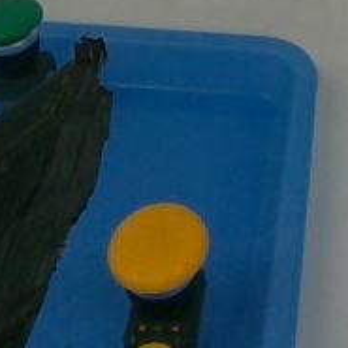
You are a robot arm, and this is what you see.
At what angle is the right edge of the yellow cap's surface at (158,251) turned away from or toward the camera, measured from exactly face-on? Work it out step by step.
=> Normal (right, down, forward): [-0.09, -0.59, -0.80]
Result: toward by 7°
